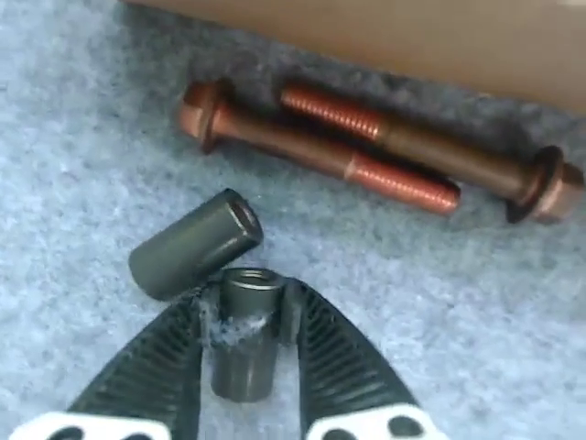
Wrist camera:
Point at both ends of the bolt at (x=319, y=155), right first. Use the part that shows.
(x=457, y=204) and (x=181, y=105)
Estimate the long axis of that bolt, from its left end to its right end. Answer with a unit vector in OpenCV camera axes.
x=0.94, y=0.34, z=-0.03
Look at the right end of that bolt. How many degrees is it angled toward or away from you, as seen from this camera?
2 degrees toward.
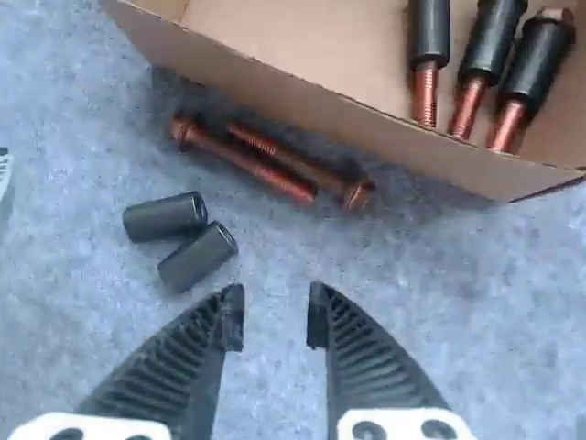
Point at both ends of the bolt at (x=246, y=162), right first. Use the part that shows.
(x=315, y=198) and (x=171, y=124)
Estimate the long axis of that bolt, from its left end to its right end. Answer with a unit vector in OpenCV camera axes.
x=0.86, y=0.46, z=-0.21
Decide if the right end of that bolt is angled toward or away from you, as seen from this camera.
Toward.
